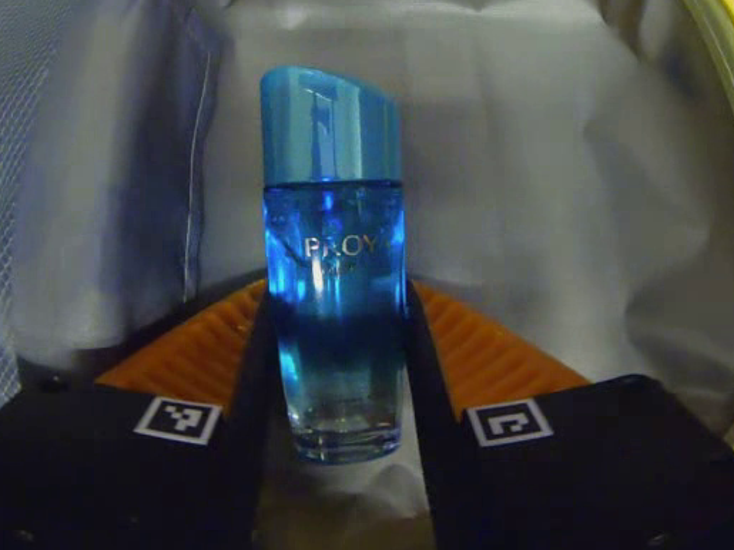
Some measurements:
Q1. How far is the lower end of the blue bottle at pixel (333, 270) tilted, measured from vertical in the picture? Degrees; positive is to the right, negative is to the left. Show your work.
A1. Ends: lower (345, 469); upper (325, 66)
Result: 3

